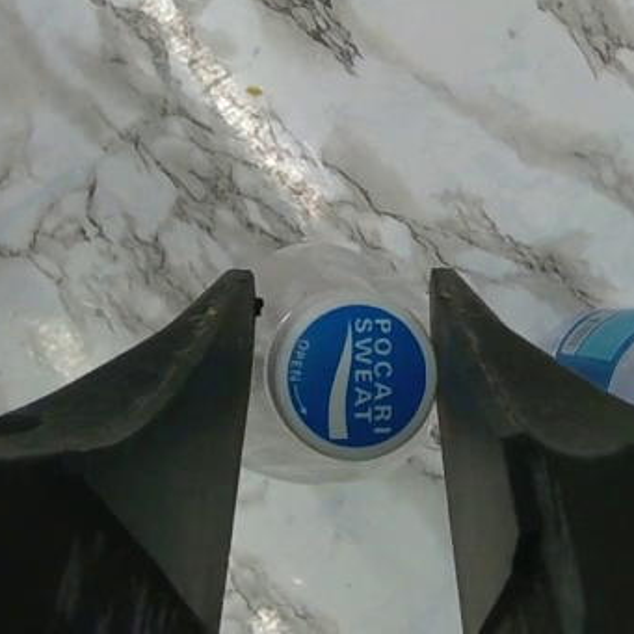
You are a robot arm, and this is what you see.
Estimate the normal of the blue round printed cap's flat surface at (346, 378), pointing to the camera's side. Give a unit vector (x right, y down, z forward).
[0.05, 0.02, -1.00]
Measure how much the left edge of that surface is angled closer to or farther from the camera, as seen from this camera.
closer to the camera by 5°
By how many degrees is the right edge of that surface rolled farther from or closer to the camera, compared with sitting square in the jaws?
farther from the camera by 7°
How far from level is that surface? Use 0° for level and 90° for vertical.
5°
